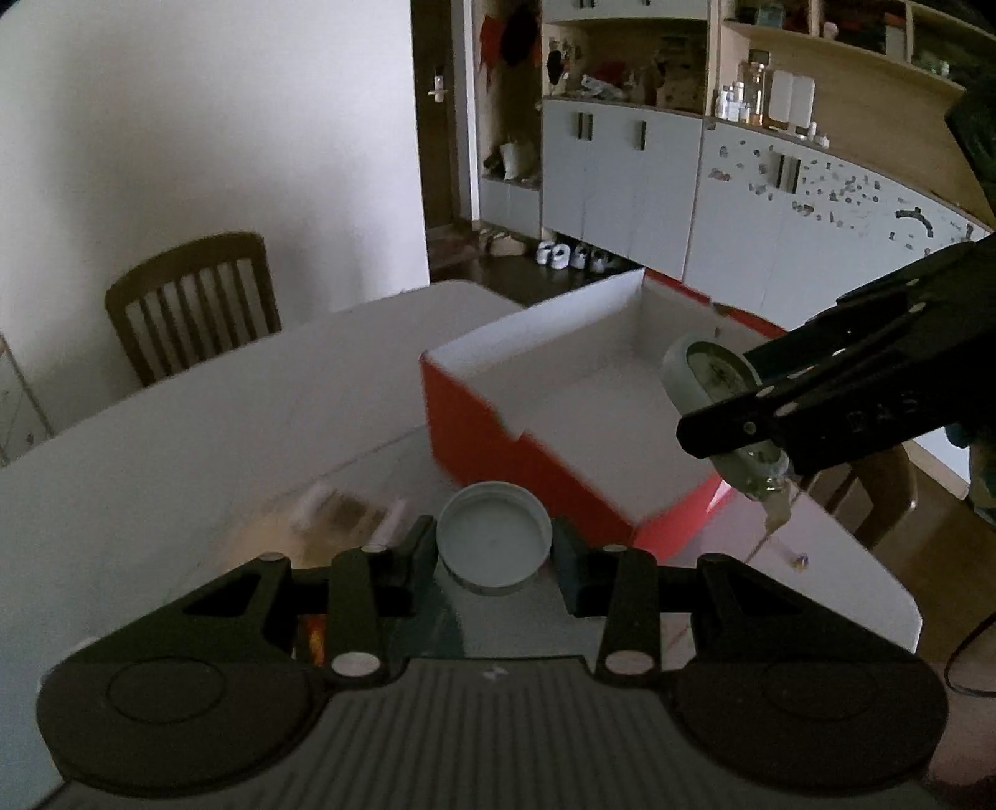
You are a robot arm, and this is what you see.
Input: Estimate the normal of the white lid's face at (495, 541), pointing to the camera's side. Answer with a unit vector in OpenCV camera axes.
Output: (0.04, -0.58, -0.82)
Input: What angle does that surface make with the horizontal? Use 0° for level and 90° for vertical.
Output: 16°
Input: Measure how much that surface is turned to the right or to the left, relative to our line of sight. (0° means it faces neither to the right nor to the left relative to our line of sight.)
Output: 2° to the right
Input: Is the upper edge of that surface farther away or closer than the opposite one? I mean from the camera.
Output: Farther away
